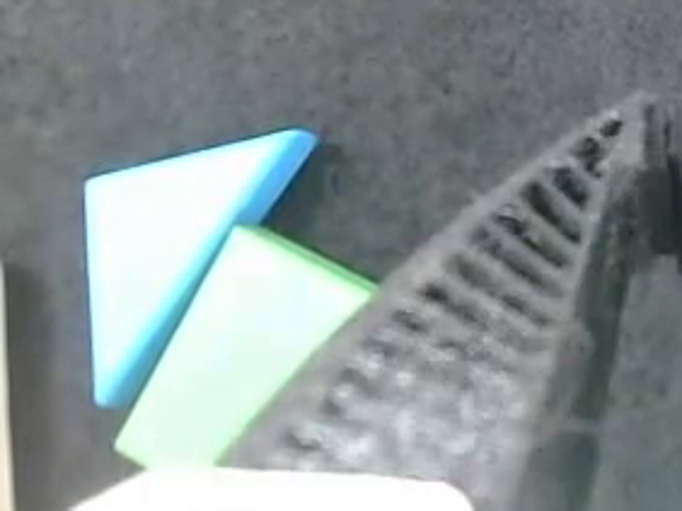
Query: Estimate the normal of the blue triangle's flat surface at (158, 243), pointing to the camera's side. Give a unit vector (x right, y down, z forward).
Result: [-0.41, -0.03, -0.91]
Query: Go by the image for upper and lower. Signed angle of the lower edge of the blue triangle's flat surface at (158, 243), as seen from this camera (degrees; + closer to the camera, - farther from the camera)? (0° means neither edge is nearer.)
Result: 3
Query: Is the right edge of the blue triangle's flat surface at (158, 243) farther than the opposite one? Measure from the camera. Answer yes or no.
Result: no
